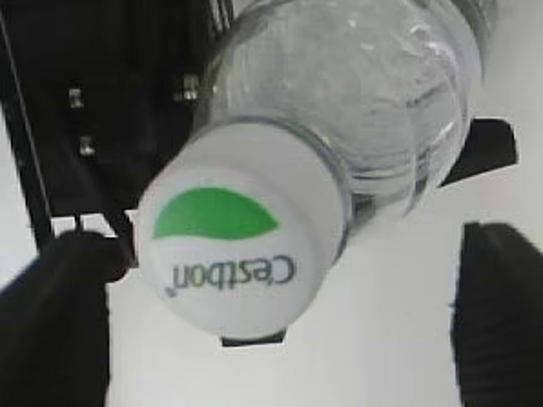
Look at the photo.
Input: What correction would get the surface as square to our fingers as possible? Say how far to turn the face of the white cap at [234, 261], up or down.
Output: turn it 4 deg down
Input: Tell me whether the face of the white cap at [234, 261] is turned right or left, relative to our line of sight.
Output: left
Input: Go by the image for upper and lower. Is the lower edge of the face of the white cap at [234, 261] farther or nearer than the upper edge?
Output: farther
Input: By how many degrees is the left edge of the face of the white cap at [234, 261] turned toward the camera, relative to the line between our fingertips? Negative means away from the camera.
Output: -18
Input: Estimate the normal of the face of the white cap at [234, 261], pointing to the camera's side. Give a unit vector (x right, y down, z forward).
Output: x=-0.30, y=0.43, z=-0.86
